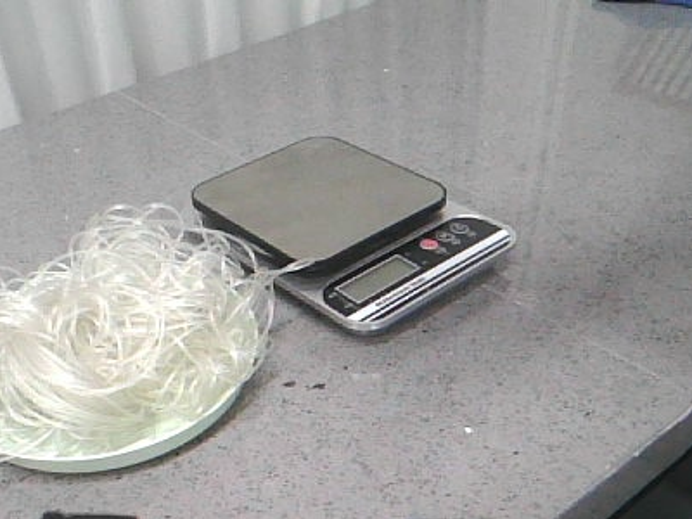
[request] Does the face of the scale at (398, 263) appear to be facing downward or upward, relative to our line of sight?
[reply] up
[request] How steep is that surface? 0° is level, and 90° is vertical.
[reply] 7 degrees
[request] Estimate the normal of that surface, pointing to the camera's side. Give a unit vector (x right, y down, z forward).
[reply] x=0.06, y=-0.80, z=-0.60
